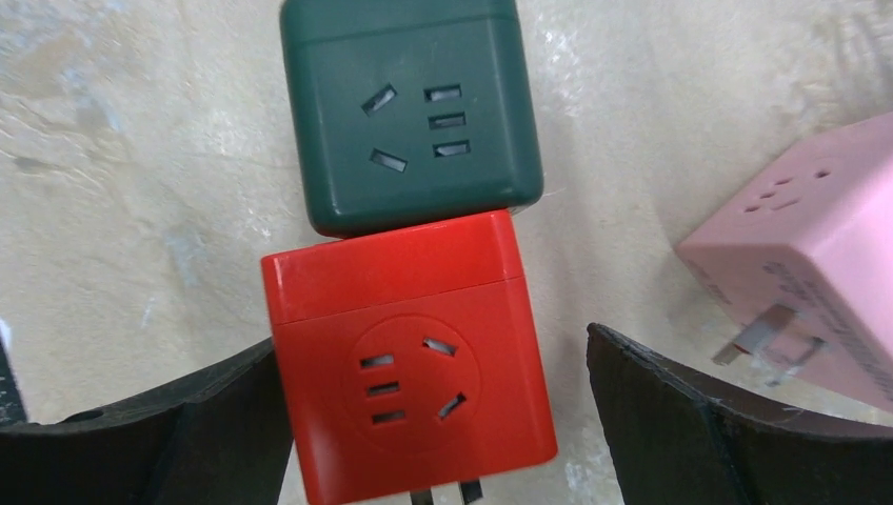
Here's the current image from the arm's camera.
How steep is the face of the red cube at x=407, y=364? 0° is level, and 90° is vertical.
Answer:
2 degrees
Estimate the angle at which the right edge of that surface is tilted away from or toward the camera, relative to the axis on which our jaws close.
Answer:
2 degrees away from the camera
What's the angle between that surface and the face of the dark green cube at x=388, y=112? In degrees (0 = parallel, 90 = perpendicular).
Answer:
2 degrees
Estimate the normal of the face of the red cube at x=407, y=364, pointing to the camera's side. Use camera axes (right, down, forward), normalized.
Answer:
[0.03, -0.02, -1.00]
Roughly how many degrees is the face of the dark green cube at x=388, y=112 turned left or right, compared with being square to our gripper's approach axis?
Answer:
1 degree right
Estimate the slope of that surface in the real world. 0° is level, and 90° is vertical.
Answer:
1 degree
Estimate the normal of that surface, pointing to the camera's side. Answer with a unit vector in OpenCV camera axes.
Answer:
[-0.01, 0.00, -1.00]
